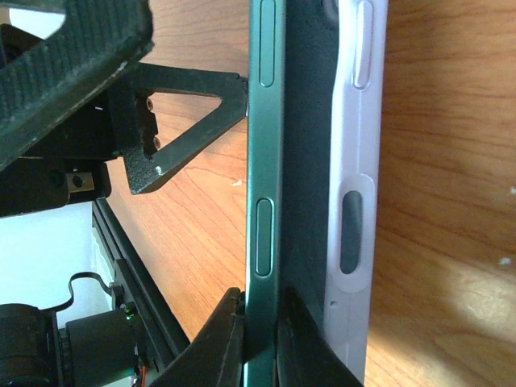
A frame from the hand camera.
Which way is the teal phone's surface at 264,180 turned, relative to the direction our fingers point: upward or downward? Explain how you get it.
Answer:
Normal (right, down, forward): [-0.10, 0.06, -0.99]
Fingers: [0.01, -0.47, 0.88]
Result: up
